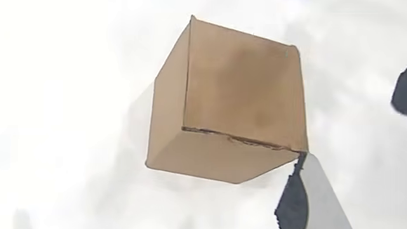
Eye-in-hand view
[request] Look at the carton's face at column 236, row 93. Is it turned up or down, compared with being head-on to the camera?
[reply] Up
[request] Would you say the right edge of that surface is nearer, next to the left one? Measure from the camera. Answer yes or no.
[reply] No
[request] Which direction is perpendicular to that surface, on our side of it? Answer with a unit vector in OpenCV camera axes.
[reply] [0.40, -0.38, -0.84]
